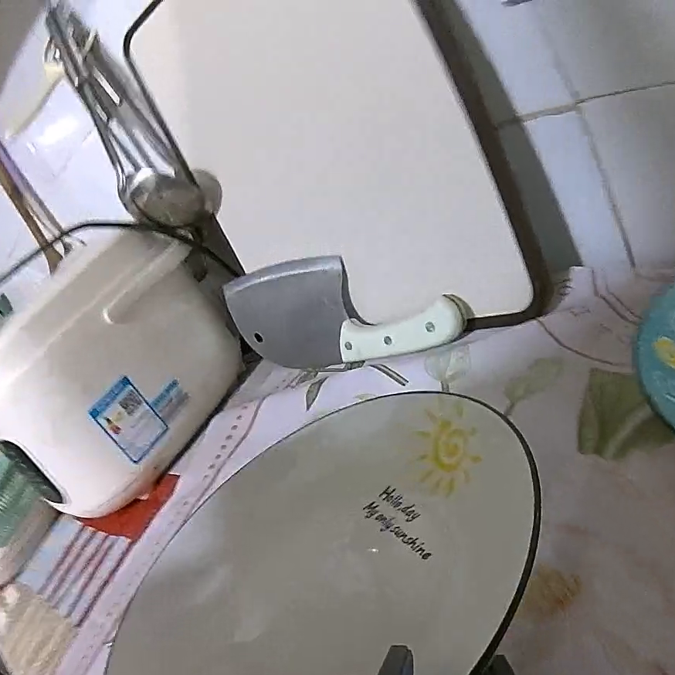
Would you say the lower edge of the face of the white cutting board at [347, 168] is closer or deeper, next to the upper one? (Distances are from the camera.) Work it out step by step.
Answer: Normal (right, down, forward): (-0.60, 0.49, -0.63)
Result: deeper
